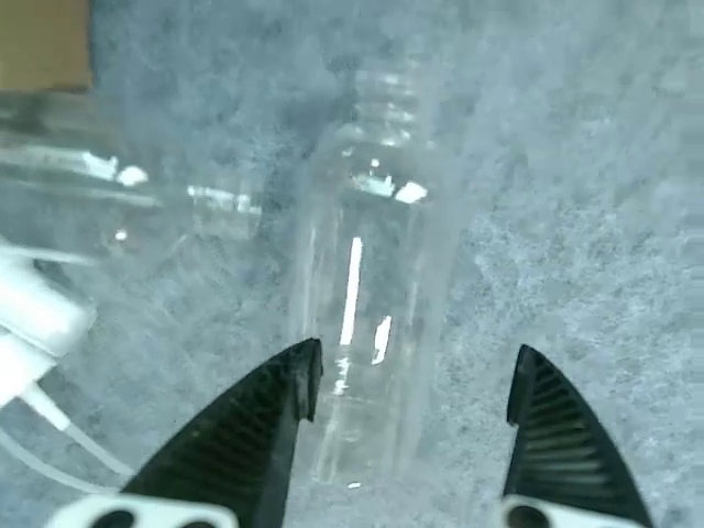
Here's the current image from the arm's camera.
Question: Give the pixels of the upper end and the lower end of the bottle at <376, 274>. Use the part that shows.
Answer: <384, 62> and <368, 489>

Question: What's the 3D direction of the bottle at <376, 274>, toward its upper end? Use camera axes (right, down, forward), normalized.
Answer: x=0.02, y=-0.94, z=-0.35

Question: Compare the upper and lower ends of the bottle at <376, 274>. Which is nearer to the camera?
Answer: The upper end.

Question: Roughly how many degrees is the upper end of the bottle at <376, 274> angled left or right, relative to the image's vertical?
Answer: Right by 2°.

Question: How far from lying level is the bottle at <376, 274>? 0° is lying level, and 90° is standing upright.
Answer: 0°.

